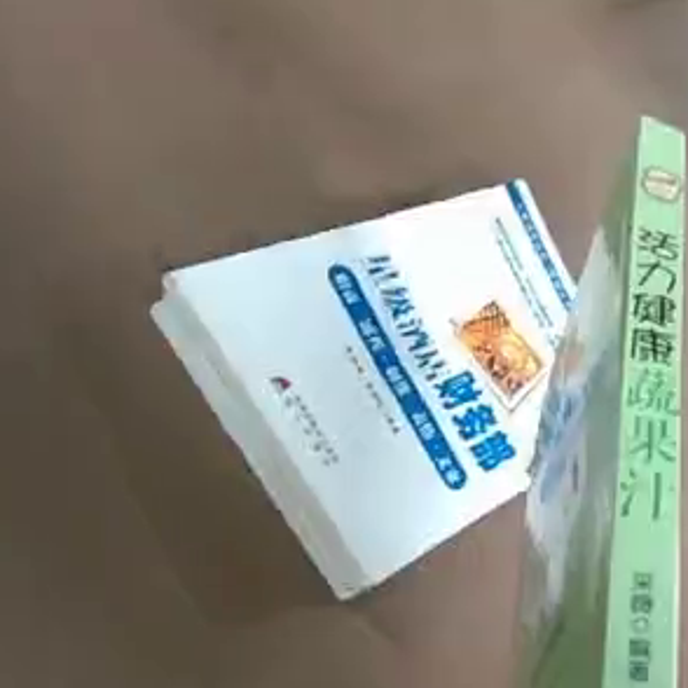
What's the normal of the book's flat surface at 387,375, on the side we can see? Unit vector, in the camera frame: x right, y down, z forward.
(0.42, -0.38, -0.83)
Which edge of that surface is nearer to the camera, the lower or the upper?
Lower.
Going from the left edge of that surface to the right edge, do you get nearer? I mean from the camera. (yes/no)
No.
